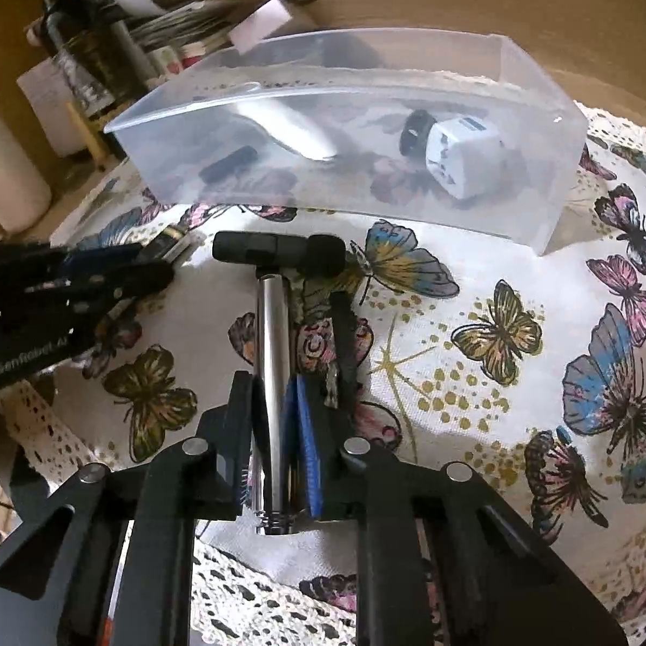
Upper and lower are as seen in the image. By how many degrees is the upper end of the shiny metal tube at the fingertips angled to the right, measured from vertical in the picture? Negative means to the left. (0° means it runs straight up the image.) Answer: 0
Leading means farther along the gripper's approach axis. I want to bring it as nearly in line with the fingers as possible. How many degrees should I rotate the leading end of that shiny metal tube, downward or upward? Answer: Turn it 41 degrees down.
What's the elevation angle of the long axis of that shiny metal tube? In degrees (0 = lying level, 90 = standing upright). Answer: 1 degree.
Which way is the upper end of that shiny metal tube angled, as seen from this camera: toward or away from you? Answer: Away.
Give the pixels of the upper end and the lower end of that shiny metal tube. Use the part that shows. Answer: (272, 273) and (270, 533)
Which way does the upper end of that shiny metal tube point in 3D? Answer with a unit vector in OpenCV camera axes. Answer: [-0.08, -0.86, 0.51]
